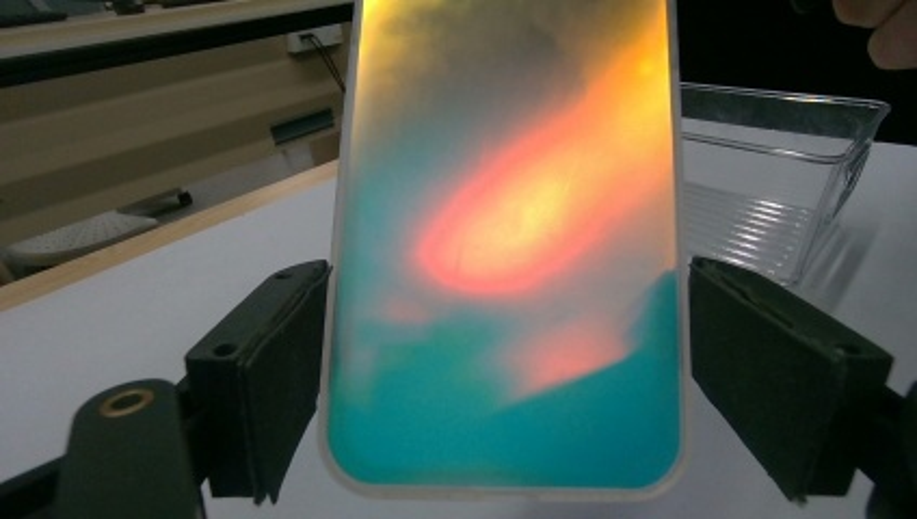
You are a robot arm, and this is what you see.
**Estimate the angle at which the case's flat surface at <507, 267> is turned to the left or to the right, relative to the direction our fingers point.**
Left by 2 degrees.

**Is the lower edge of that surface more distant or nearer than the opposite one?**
Nearer.

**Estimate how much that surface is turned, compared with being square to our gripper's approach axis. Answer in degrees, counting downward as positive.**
-27

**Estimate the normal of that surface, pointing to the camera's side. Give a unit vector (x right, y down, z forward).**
(-0.03, -0.16, -0.99)

